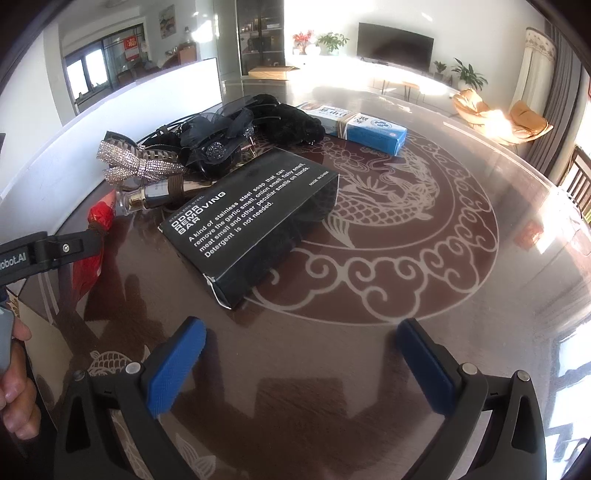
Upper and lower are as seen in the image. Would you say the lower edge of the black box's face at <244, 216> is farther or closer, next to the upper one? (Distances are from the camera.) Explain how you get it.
Normal (right, down, forward): (0.00, -0.60, -0.80)
Result: Closer

